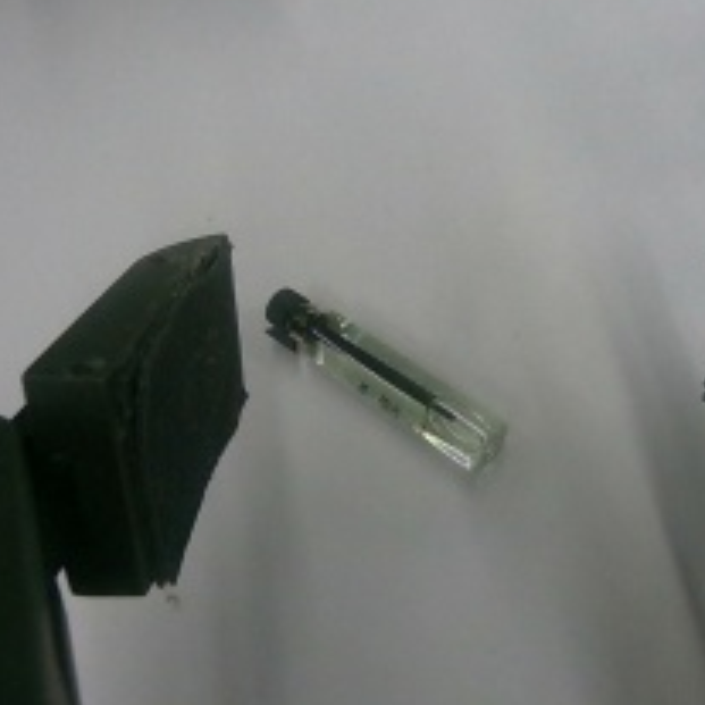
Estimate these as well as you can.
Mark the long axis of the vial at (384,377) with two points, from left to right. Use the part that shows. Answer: (271,302) and (497,453)
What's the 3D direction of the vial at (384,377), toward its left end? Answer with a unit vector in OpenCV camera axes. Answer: (-0.78, -0.52, 0.34)
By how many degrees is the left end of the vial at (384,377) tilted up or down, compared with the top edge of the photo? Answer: up by 34 degrees
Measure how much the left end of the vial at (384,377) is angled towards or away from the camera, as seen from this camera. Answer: away from the camera by 17 degrees
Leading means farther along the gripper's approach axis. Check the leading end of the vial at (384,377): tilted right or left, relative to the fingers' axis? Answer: left
